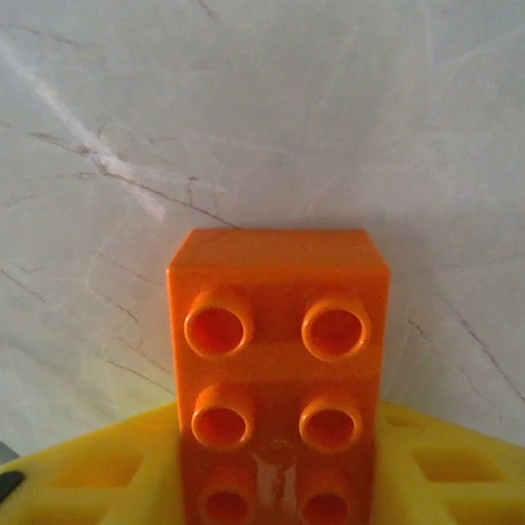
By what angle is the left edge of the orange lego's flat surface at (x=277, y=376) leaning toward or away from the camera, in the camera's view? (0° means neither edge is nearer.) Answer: 0°
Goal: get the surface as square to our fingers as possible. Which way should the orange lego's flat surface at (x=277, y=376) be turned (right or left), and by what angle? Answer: 0°
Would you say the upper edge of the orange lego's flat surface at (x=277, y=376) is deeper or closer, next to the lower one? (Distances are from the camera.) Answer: closer
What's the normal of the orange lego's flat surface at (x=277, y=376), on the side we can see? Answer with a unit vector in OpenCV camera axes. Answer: (-0.03, 0.31, -0.95)
